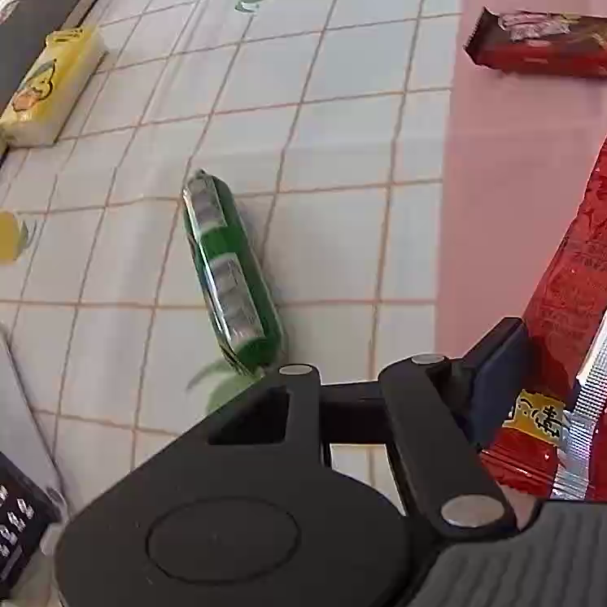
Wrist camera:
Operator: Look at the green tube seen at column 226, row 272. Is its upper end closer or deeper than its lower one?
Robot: Deeper.
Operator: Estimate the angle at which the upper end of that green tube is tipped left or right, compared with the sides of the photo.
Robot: 18° left.
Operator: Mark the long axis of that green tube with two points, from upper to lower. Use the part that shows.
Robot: column 197, row 169 and column 264, row 371
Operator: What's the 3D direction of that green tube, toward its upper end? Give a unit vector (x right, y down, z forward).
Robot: (-0.35, -0.75, 0.55)
